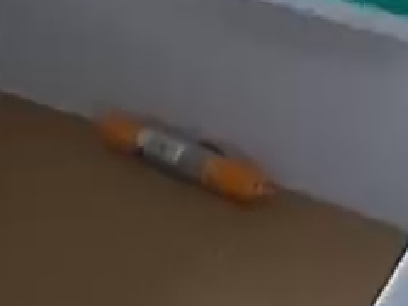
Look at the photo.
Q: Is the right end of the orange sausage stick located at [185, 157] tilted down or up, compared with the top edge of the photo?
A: Down.
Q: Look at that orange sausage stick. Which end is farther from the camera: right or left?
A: Left.
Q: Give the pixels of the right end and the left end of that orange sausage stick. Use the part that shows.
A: [272, 195] and [96, 121]
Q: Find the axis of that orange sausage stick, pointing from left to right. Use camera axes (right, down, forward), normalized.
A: x=0.84, y=0.34, z=-0.42
